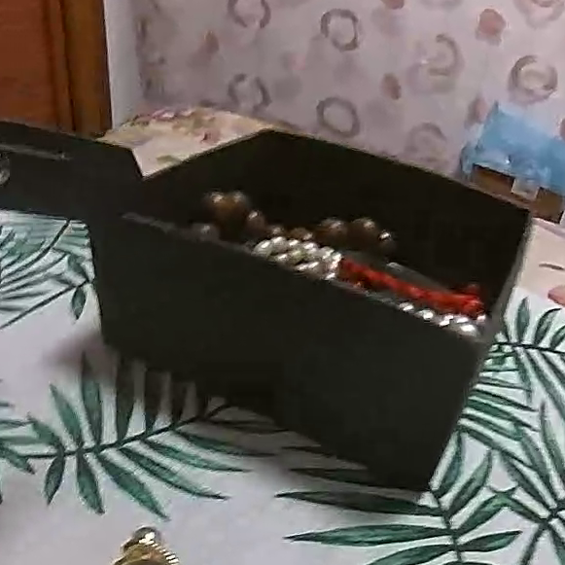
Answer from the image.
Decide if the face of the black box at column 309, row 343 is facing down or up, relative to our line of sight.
Down.
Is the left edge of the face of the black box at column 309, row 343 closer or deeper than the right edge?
Deeper.
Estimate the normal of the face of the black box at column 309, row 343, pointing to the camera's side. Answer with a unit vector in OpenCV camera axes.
(-0.47, 0.41, -0.78)
